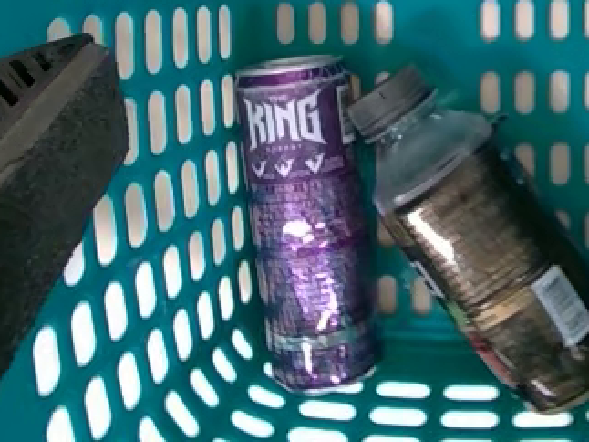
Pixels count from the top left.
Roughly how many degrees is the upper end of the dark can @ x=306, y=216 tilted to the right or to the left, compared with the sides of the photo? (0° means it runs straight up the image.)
to the left by 8 degrees
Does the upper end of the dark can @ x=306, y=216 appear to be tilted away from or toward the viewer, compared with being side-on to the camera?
toward the viewer
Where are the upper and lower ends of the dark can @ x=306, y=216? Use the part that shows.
x=285, y=60 and x=329, y=389
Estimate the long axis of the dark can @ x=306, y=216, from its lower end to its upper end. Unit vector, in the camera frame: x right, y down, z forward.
[-0.16, -0.94, -0.29]
